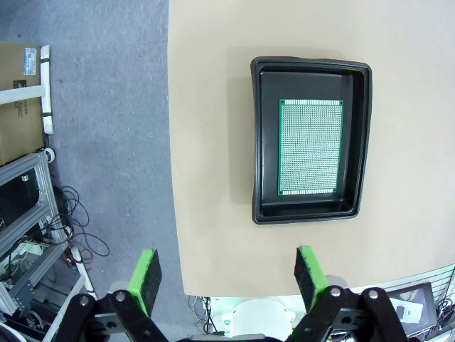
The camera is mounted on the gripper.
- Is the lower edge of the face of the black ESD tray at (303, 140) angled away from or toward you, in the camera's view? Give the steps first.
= Normal (right, down, forward): (-0.02, 0.34, -0.94)
Result: Away from me.
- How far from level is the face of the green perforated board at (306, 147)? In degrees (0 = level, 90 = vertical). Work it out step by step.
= Normal (right, down, forward): (-0.02, 0.34, -0.94)
Up: (-0.01, 0.33, -0.94)
Result: 1°.
